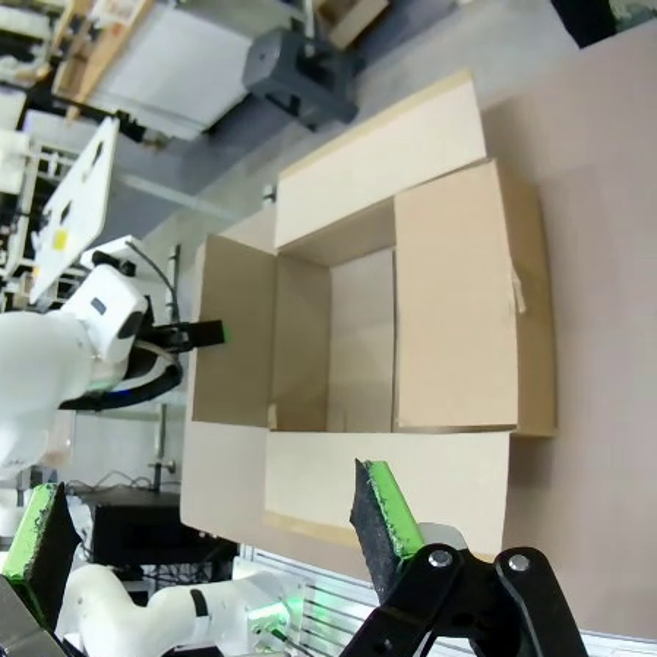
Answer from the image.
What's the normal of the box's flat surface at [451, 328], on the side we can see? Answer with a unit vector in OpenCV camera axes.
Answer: [-0.74, -0.16, -0.66]
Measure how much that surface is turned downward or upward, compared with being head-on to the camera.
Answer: Upward by 12°
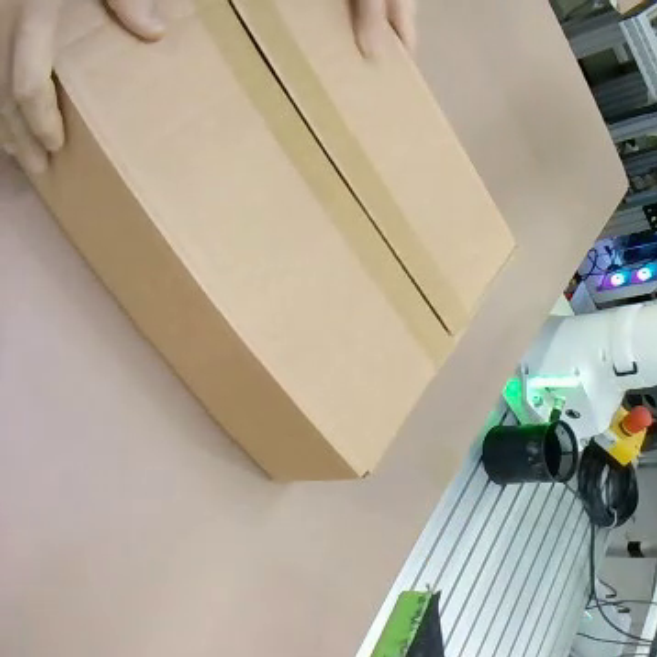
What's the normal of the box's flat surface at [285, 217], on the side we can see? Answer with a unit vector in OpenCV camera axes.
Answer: [0.60, -0.18, -0.78]
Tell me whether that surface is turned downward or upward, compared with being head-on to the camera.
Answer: Upward
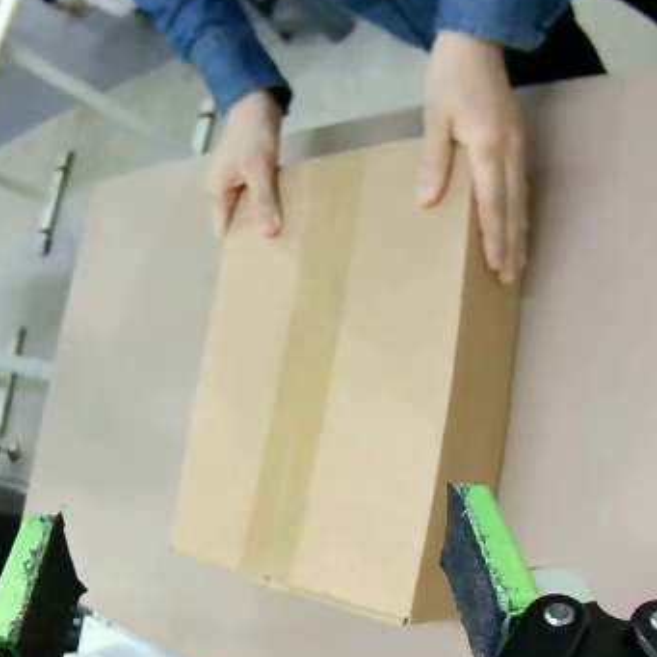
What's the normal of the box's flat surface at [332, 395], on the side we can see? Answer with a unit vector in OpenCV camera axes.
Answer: [-0.61, -0.26, -0.75]
